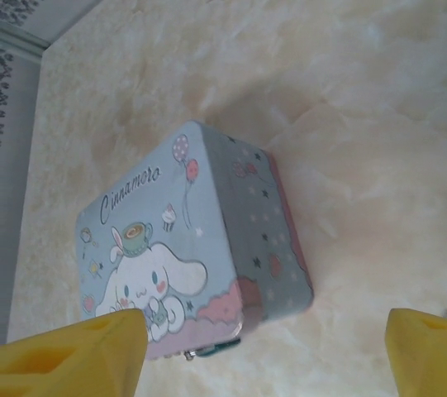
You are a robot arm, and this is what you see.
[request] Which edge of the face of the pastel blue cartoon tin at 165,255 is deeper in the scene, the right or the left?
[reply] the left edge
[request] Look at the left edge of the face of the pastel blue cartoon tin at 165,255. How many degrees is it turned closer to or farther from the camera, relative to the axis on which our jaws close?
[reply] 38 degrees farther from the camera
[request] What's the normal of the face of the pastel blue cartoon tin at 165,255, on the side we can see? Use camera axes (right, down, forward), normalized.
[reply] x=-0.70, y=-0.11, z=-0.70
